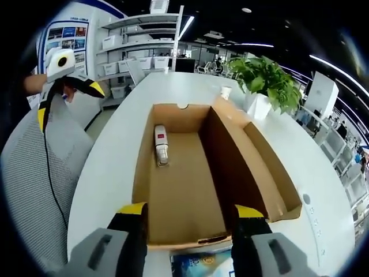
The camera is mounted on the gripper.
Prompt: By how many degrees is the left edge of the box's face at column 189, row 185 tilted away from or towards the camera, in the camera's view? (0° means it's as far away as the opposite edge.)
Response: towards the camera by 5°

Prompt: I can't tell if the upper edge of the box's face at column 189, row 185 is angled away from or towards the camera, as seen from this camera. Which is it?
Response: away from the camera

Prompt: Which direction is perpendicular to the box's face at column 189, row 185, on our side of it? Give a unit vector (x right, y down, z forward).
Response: x=0.05, y=-0.78, z=-0.63

